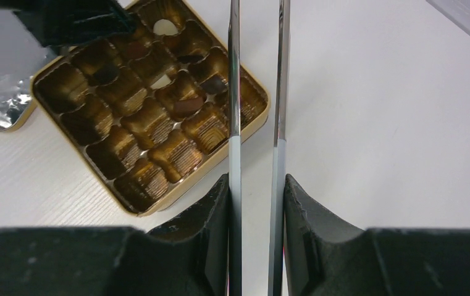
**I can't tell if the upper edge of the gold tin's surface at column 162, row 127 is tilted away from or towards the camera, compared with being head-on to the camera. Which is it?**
away from the camera

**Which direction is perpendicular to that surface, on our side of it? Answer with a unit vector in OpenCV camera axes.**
[0.07, -0.19, -0.98]

